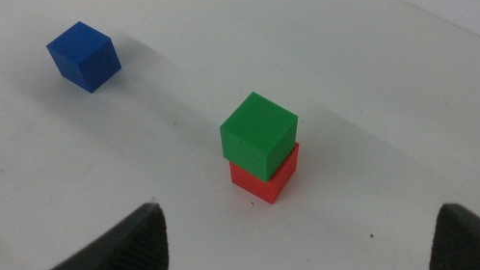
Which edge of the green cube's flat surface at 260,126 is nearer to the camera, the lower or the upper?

Lower

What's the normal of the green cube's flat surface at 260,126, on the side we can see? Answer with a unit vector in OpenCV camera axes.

[-0.02, -0.49, -0.87]

